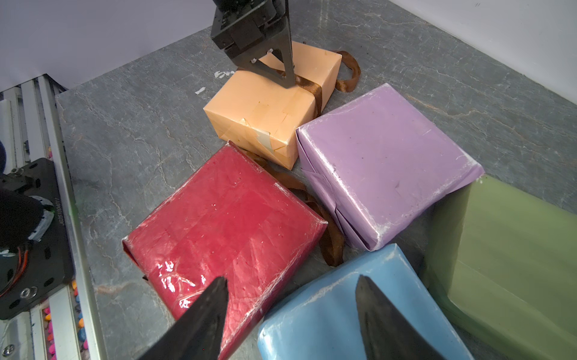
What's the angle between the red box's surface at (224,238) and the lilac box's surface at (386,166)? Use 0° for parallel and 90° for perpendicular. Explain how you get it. Normal (right, down, forward): (-0.06, -0.44, -0.90)
Other normal: (-0.04, -0.45, -0.89)
Result: 1°
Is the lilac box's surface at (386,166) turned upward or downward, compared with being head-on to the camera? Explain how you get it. Normal (right, down, forward): (-0.04, -0.45, -0.89)
Result: up
